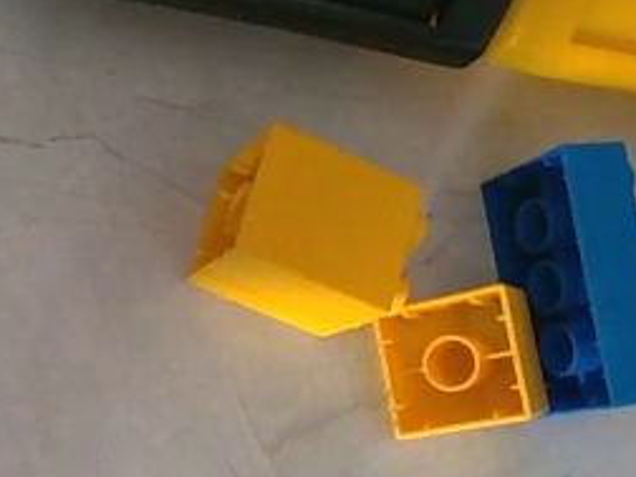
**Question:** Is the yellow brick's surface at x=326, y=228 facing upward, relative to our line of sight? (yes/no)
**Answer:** Yes.

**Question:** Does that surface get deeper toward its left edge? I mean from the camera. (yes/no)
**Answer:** No.

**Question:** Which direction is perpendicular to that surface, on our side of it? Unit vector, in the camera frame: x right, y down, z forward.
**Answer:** [0.42, -0.24, -0.87]

